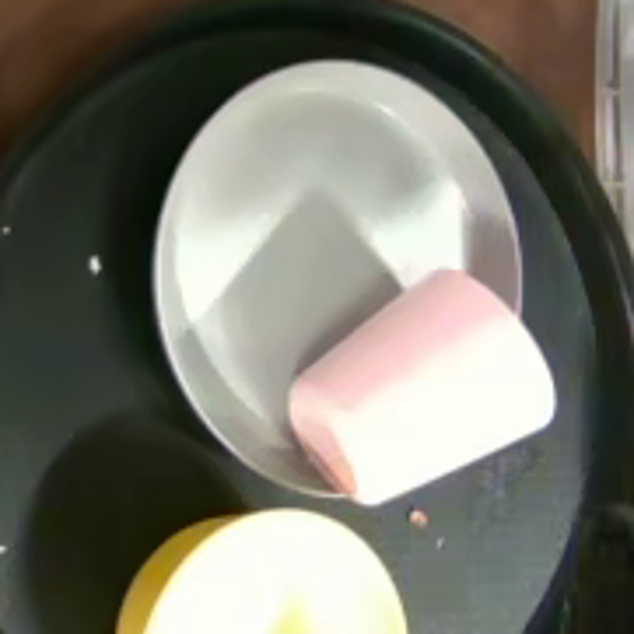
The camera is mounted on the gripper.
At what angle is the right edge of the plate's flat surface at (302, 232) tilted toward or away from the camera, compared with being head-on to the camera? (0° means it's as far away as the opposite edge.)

35° away.

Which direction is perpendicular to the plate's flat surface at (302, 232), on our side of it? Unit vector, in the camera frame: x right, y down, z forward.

[0.58, 0.04, -0.81]

